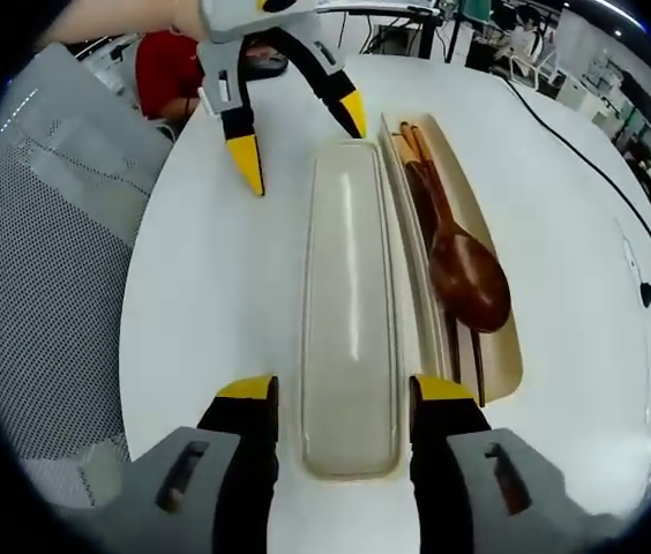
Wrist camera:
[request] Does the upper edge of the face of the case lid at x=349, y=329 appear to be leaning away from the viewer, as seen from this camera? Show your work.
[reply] Normal (right, down, forward): [-0.08, -0.38, -0.92]
Result: Yes.
